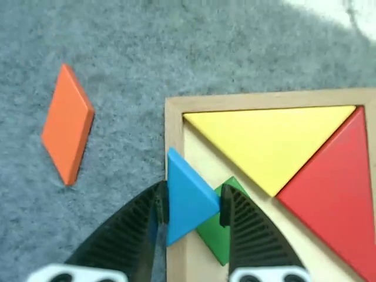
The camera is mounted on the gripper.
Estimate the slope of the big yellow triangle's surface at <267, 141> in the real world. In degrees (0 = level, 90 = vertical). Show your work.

Normal (right, down, forward): [-0.12, -0.12, -0.99]
Up: [-0.12, -0.10, -0.99]
Result: 2 deg

